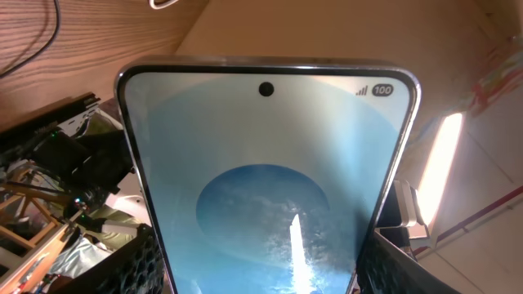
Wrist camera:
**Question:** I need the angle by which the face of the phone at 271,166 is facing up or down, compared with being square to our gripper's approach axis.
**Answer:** Down by 3 deg

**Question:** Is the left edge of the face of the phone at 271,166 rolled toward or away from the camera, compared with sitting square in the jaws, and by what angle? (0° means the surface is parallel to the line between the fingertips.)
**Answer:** Away by 1 deg

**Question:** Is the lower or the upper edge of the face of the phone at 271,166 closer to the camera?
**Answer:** Upper

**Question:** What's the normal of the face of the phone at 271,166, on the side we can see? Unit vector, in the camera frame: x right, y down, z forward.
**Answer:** (-0.01, 0.48, -0.88)

